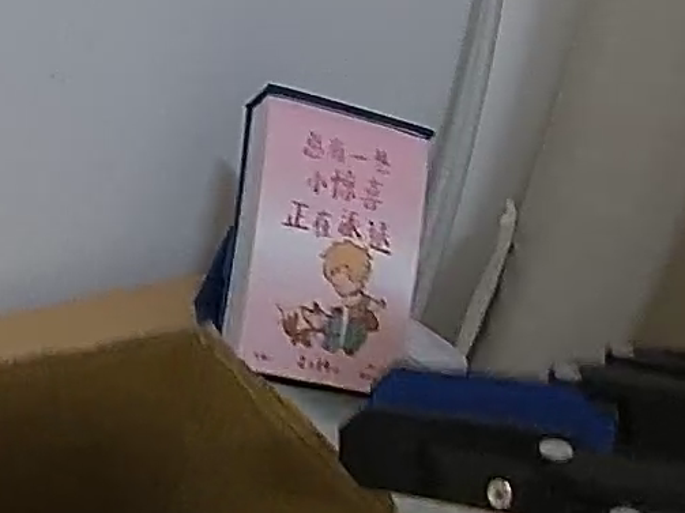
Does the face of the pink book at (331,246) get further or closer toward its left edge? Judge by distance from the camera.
Closer
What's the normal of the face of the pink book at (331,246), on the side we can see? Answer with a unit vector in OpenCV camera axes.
x=0.40, y=0.00, z=-0.92
